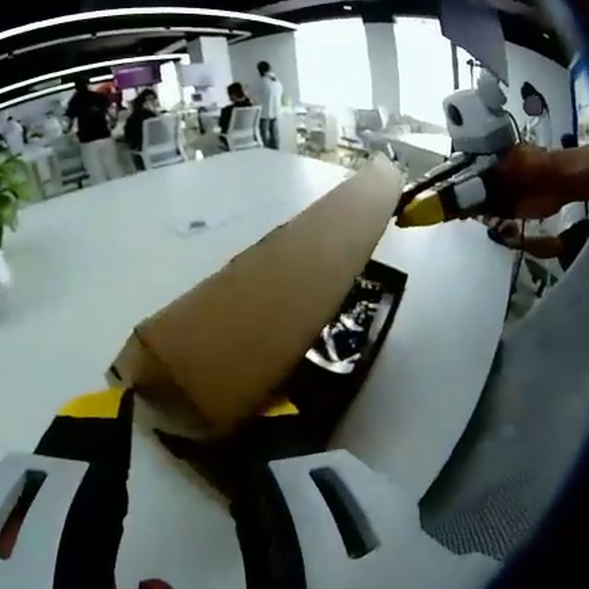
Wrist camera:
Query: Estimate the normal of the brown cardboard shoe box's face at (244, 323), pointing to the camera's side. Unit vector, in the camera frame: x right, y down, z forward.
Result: x=0.51, y=-0.45, z=-0.73
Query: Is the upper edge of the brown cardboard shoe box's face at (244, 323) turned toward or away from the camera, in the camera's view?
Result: away from the camera
